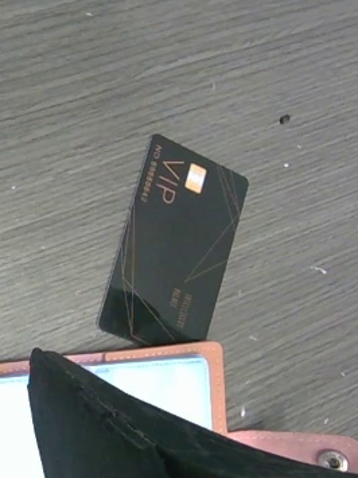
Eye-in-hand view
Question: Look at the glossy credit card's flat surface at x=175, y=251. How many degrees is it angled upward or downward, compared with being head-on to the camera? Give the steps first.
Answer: Normal (right, down, forward): (0.67, -0.07, -0.74)
Result: 4° up

